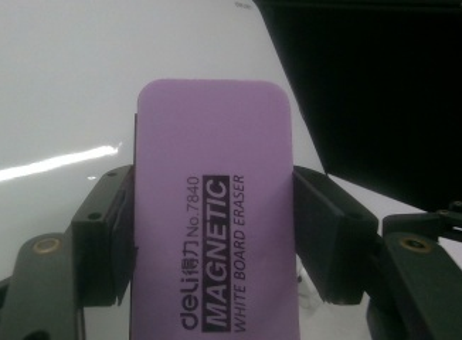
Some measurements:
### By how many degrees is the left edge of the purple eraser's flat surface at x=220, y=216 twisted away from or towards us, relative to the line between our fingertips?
1 degree towards

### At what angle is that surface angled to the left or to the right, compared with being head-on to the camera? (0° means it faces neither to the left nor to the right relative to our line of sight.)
8 degrees right

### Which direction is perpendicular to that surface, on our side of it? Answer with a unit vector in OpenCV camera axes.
(0.17, -0.14, -0.97)

